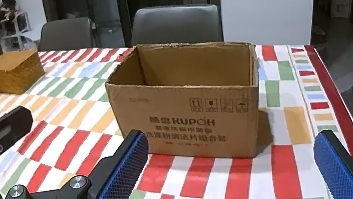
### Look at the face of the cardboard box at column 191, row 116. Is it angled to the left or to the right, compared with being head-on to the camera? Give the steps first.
Normal (right, down, forward): (-0.24, 0.60, -0.76)
Result: Left.

